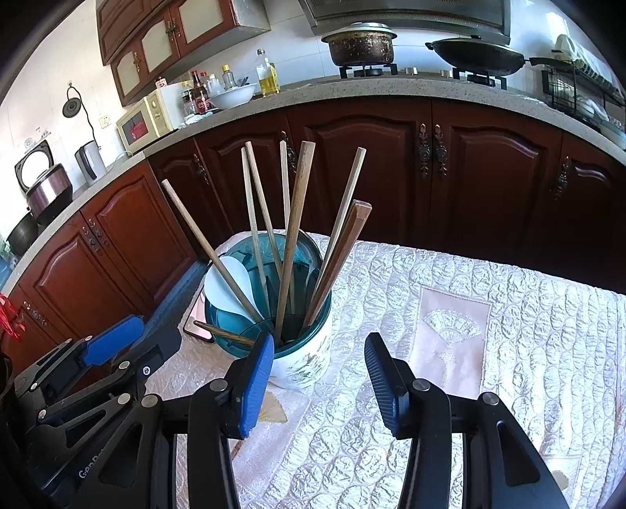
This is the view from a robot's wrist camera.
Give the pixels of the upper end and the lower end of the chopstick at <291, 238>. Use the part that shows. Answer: <309, 141> and <277, 336>
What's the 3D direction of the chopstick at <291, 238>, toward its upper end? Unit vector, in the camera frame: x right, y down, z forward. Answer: [0.18, -0.83, -0.52]
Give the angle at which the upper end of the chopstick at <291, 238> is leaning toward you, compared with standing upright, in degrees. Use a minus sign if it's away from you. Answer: -2
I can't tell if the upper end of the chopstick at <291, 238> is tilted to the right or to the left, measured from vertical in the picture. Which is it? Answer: right
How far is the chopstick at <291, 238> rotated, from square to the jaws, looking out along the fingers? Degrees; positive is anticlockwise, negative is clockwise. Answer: -12
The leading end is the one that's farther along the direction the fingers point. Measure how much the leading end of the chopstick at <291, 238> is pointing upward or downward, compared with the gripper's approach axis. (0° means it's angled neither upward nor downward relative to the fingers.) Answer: 67° down
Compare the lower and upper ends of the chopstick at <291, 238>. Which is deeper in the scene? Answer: lower
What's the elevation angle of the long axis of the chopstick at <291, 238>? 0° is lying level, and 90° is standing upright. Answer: 66°
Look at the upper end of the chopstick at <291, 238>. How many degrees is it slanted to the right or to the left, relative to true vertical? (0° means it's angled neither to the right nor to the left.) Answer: 23° right
